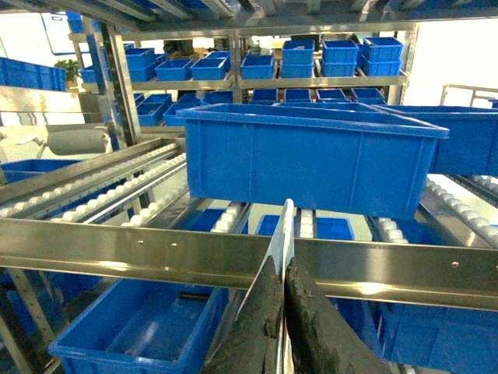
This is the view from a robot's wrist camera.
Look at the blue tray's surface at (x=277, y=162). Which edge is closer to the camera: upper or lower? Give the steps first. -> Normal (right, down, forward): x=-0.23, y=0.36, z=-0.91
Result: the upper edge
